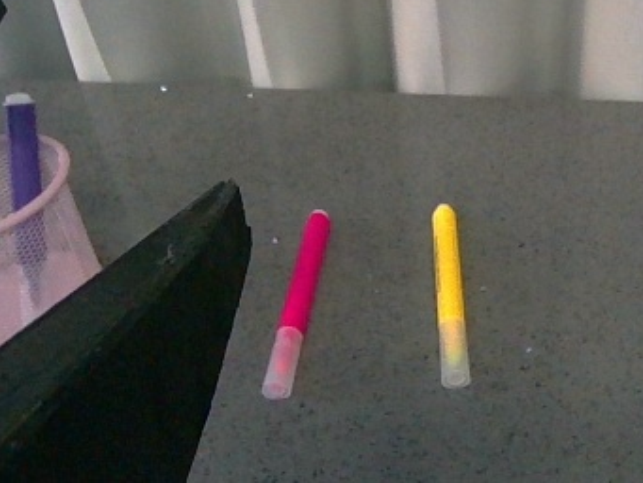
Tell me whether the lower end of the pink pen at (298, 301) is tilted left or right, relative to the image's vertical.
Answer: Left.
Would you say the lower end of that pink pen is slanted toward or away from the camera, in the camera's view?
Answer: Toward the camera.
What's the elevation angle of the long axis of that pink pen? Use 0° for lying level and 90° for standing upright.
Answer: 4 deg.
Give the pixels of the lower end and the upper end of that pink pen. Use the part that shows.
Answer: (273, 399) and (322, 210)
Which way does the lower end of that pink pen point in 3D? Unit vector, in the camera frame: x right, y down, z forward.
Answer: x=-0.16, y=0.73, z=-0.67
